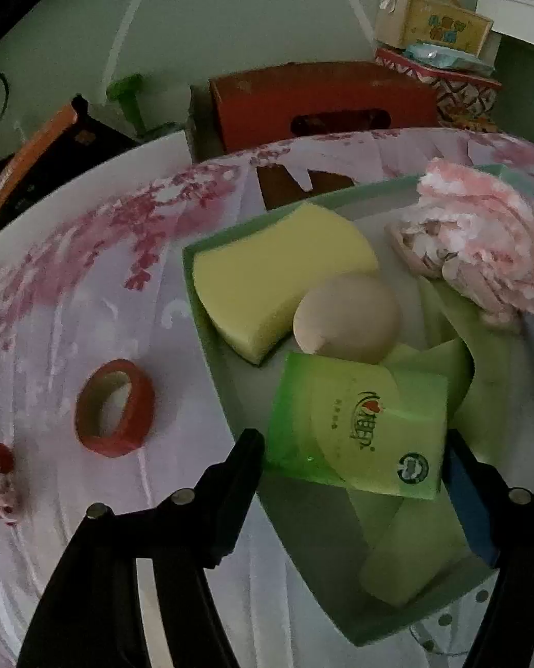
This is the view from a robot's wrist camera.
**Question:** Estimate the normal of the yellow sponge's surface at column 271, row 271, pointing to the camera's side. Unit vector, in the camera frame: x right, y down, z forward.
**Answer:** [-0.20, -0.50, -0.85]

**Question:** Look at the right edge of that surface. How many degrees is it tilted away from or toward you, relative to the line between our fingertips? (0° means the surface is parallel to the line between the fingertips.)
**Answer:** 1° away from me.

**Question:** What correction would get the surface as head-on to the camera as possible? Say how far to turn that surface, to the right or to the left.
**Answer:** Turn it 13° to the right.

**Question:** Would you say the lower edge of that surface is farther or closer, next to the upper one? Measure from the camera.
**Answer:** Closer.

